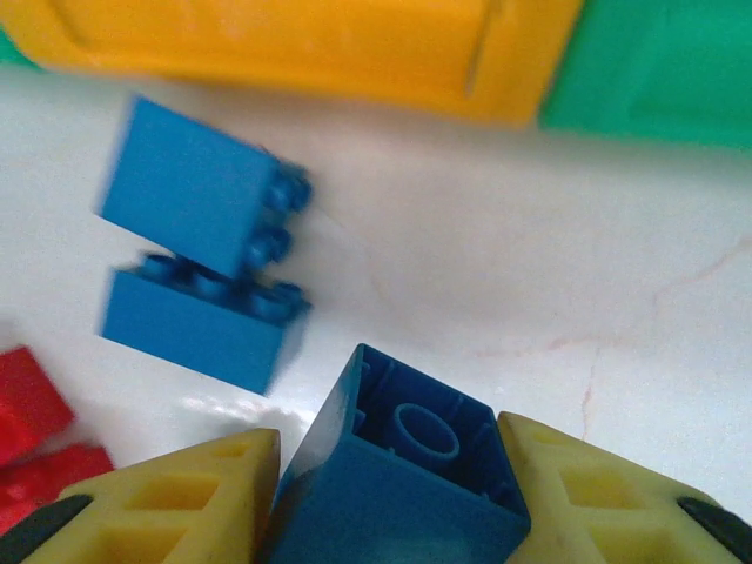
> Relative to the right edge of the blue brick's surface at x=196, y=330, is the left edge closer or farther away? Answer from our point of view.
farther away
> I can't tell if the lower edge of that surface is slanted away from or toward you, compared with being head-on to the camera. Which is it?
away
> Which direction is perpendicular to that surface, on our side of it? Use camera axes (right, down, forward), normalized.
x=-0.08, y=0.15, z=-0.99
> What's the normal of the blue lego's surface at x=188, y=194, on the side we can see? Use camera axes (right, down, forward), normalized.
x=-0.10, y=0.15, z=-0.98
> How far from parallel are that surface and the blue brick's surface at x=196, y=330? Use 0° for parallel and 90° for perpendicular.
1 degree
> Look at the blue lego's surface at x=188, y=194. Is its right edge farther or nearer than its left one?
nearer
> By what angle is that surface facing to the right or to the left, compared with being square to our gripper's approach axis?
6 degrees left
